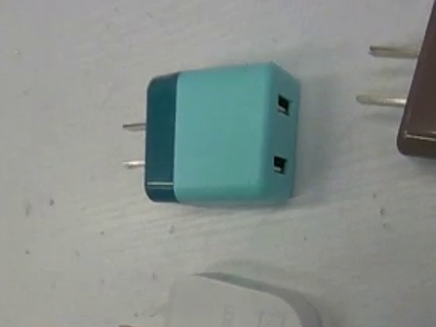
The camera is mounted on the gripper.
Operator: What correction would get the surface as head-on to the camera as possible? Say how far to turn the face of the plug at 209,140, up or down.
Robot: Turn it 9° down.
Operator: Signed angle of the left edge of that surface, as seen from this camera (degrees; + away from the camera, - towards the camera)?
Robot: 25
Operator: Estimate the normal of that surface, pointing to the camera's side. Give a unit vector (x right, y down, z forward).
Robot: x=-0.41, y=-0.11, z=-0.90
